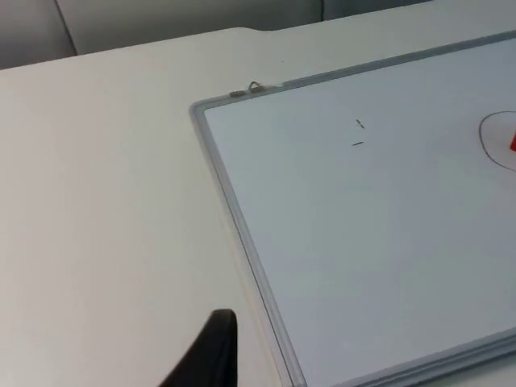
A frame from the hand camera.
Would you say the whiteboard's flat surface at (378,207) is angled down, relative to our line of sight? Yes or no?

No

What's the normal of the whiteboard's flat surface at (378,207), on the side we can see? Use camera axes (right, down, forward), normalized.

(-0.05, -0.67, -0.74)

